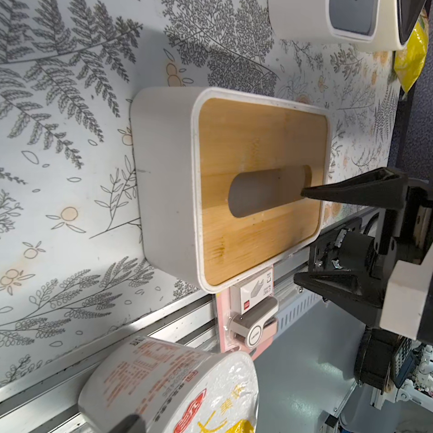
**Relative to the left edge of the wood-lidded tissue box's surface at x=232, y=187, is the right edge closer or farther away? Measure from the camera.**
Farther away

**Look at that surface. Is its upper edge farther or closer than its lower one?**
Closer

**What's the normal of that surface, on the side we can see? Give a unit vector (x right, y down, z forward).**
[0.71, 0.18, -0.68]

